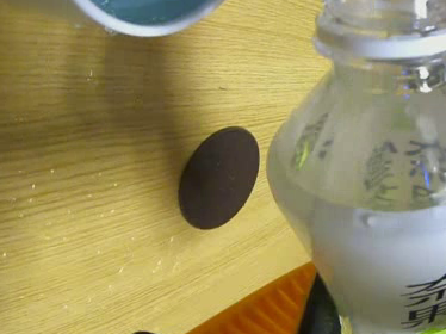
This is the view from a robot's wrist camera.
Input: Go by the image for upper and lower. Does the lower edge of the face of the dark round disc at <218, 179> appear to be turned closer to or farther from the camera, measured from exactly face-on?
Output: Farther.
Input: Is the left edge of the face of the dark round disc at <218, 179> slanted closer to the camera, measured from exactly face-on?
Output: Yes.
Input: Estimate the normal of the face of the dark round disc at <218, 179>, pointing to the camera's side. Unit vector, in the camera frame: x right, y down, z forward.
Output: [0.72, 0.34, -0.61]
